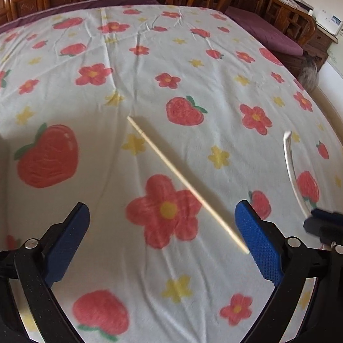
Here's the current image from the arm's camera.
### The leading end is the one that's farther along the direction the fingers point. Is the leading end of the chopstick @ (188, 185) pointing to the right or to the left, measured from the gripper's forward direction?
to the left

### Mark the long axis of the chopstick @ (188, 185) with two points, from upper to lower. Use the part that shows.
(127, 116) and (249, 253)

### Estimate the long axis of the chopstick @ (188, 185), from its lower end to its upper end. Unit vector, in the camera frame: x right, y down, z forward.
(-0.65, -0.73, 0.21)

